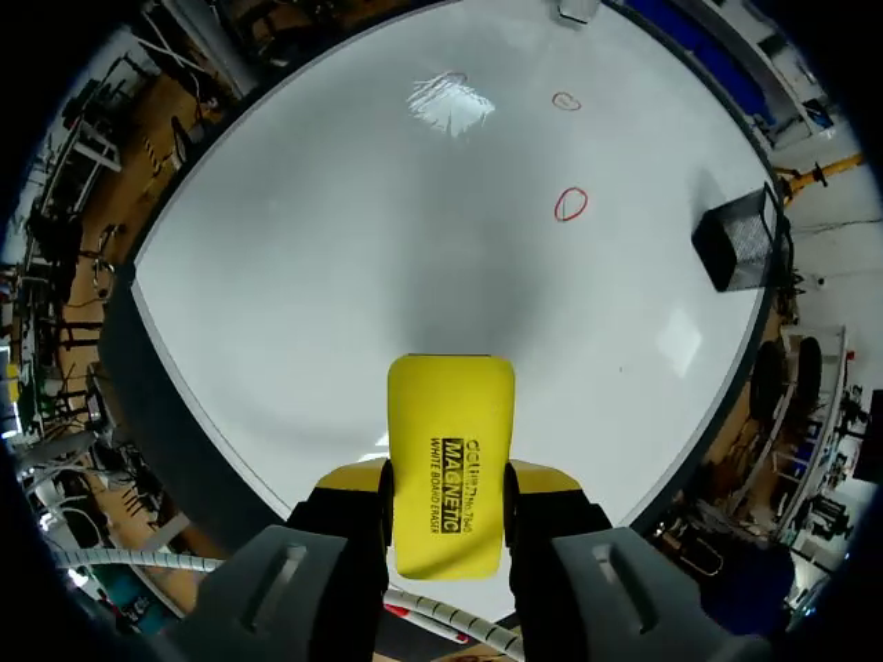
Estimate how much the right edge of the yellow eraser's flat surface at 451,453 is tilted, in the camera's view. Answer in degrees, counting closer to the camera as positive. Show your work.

Normal (right, down, forward): x=0.02, y=-0.20, z=-0.98
Result: -3

